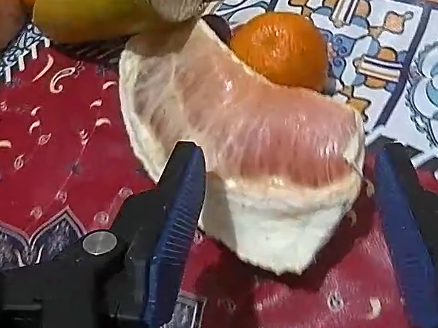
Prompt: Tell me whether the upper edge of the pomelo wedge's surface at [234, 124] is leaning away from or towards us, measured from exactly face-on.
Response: Away.

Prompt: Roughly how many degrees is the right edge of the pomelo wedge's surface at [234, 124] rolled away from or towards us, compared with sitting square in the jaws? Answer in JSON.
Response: {"direction": "towards", "degrees": 27}

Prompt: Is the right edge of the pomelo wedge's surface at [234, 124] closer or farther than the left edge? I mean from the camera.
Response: Closer.

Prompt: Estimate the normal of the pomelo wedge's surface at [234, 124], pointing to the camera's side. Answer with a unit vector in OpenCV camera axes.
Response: (-0.56, -0.31, -0.77)

